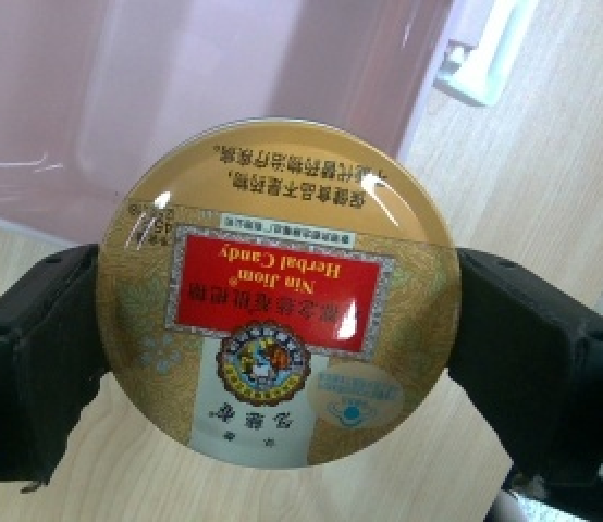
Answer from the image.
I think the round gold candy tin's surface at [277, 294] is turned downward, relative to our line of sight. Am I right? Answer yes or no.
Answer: Yes.
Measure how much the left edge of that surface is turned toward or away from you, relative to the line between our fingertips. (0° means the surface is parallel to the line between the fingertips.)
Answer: 3° away.
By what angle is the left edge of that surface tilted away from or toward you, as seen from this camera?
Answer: 3° toward.
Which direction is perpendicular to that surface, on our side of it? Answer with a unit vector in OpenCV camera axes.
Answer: x=0.10, y=0.21, z=-0.97
